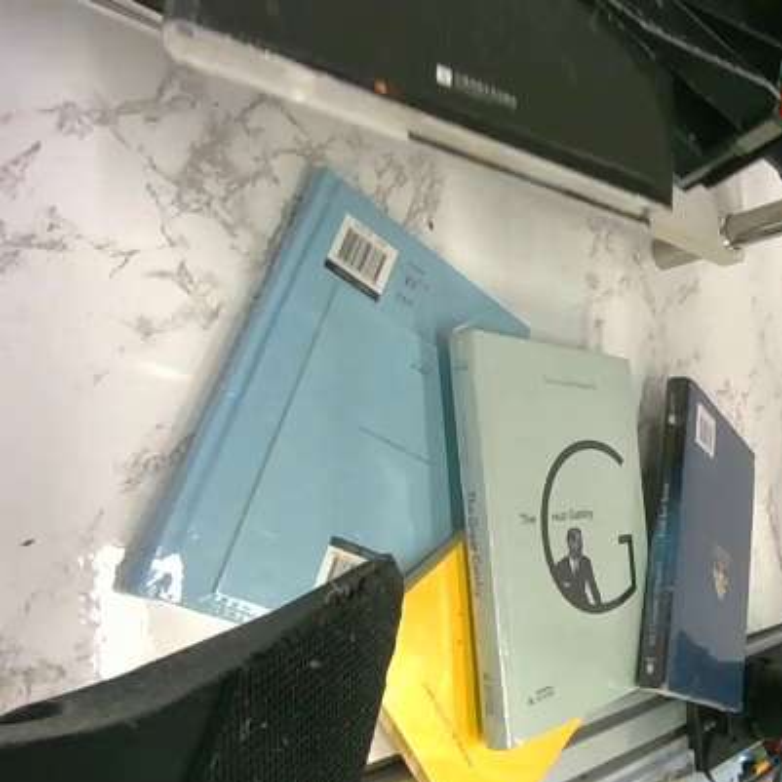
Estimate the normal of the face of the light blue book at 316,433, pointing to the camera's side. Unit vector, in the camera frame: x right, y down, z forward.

(0.53, -0.16, -0.83)

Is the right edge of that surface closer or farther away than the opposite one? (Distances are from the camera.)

Farther away

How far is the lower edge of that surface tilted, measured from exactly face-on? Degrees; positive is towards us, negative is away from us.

8

